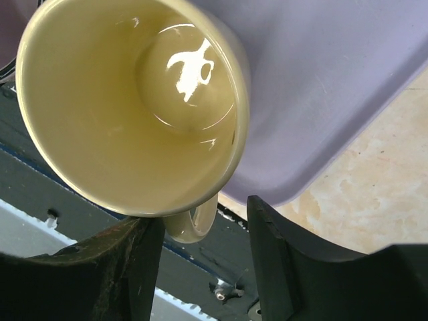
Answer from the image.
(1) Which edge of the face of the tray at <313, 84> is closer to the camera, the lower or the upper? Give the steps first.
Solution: Normal (right, down, forward): (-0.15, 0.42, -0.89)
Result: upper
